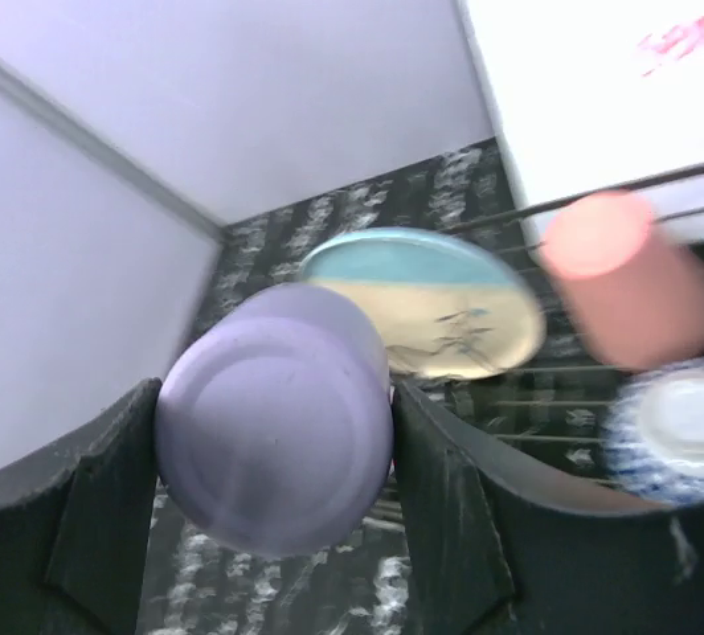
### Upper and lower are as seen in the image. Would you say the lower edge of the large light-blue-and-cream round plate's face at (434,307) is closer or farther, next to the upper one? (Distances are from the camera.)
Farther

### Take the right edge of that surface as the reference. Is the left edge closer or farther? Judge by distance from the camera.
Farther

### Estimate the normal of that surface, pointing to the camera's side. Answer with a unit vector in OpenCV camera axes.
[-0.29, 0.81, -0.51]

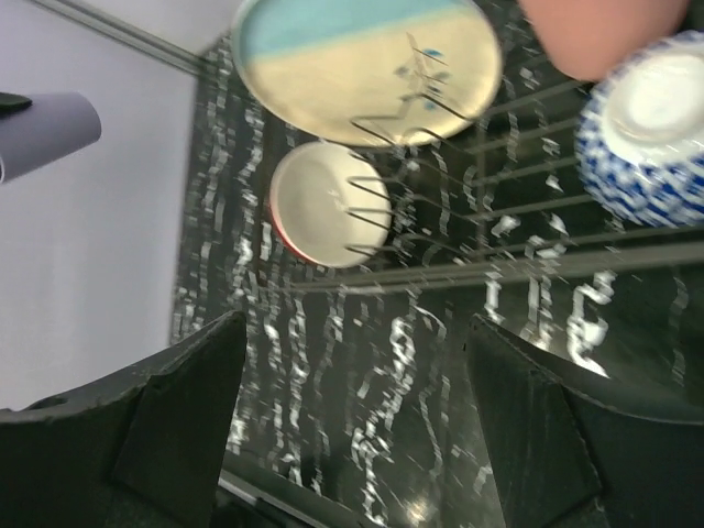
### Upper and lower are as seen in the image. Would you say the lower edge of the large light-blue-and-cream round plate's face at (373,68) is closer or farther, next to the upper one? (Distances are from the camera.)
Farther

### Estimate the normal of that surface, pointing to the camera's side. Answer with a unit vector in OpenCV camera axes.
[-0.12, 0.96, -0.27]

